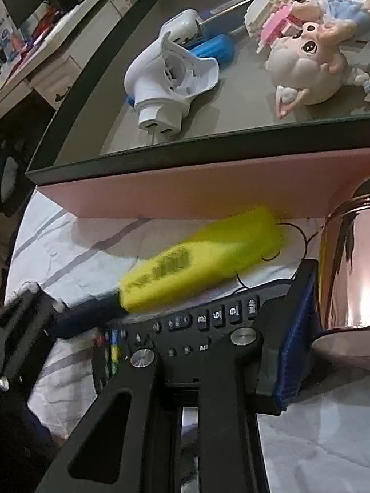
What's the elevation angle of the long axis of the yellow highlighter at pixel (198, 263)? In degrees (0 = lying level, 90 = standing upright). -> 2 degrees
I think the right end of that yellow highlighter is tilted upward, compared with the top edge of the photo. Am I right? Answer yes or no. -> Yes
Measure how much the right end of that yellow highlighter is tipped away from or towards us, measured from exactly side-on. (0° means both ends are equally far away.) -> 30 degrees towards us
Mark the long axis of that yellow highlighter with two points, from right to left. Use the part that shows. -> (278, 223) and (119, 303)
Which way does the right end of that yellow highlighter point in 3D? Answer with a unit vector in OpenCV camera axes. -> x=0.78, y=-0.40, z=-0.47
